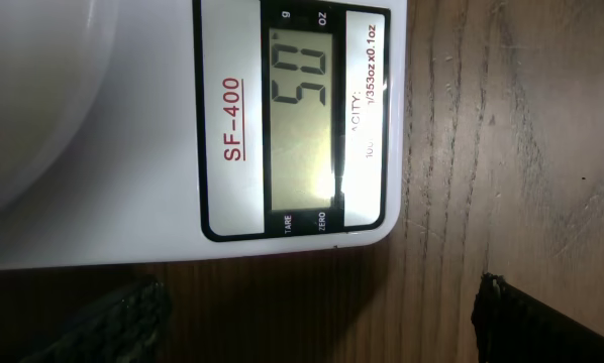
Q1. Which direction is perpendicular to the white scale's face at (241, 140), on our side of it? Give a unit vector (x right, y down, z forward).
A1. x=0.20, y=0.12, z=-0.97

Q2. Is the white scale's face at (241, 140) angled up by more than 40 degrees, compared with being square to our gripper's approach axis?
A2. No.

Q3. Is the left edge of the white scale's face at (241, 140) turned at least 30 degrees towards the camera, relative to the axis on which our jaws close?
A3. No.

